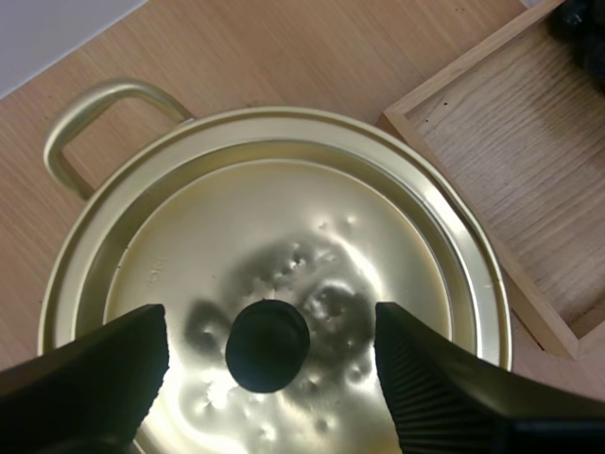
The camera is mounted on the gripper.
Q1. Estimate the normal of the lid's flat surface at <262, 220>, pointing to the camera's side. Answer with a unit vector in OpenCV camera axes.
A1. [-0.02, -0.16, -0.99]

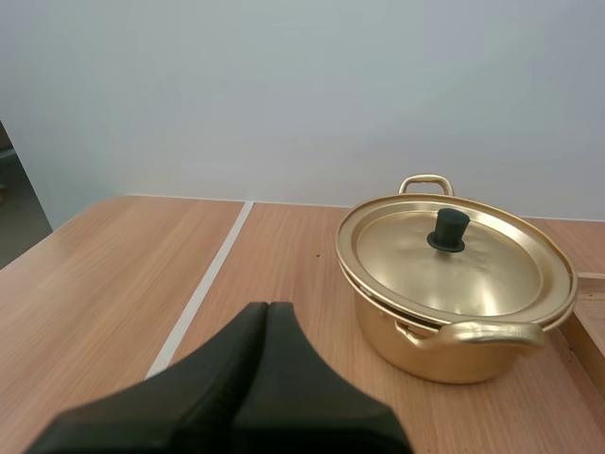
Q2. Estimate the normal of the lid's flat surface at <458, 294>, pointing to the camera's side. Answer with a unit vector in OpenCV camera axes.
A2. [0.00, -0.86, -0.52]

